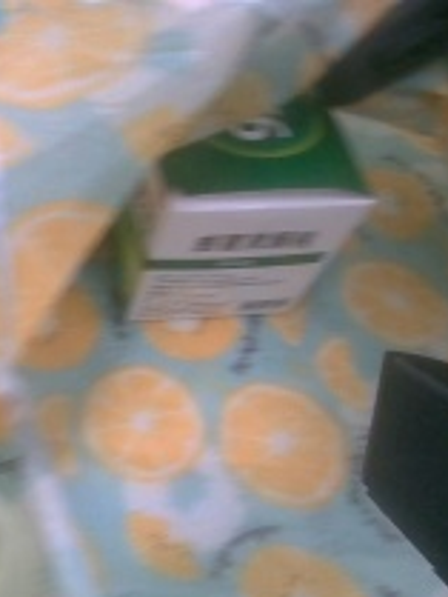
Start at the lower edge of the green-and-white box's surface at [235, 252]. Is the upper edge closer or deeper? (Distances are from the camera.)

closer

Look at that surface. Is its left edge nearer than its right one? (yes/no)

yes

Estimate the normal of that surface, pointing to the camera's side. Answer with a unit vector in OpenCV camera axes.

(0.25, 0.83, -0.50)

